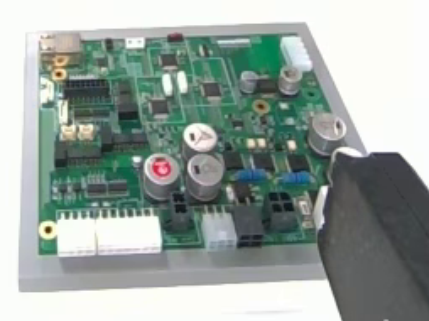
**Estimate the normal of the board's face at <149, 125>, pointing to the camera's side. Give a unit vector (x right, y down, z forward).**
(0.14, -0.58, -0.81)

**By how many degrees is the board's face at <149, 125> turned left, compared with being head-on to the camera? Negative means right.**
-6

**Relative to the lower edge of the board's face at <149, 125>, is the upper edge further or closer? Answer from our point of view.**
Further.

